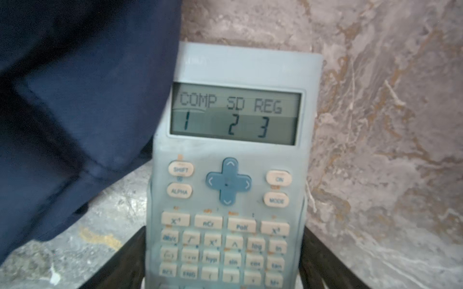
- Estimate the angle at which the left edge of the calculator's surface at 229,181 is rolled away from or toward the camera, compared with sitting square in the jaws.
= away from the camera by 1°
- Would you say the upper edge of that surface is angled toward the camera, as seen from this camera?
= yes
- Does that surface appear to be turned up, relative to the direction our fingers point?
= yes
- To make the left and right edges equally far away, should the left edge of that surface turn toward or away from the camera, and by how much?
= turn it away from the camera by 2°
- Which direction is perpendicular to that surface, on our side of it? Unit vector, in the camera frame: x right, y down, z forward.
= x=0.06, y=0.08, z=-0.99
